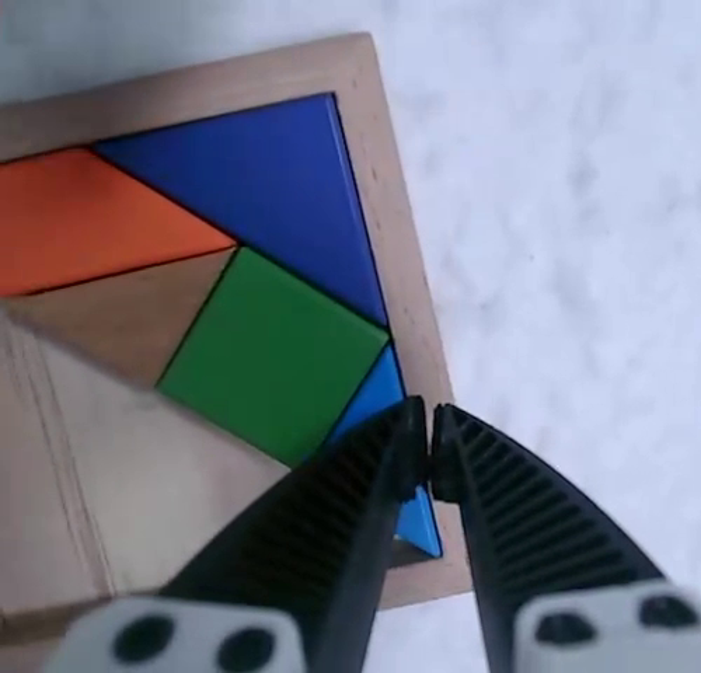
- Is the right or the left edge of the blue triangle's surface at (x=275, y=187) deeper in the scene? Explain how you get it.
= Normal (right, down, forward): x=-0.11, y=0.09, z=-0.99
Result: Left.
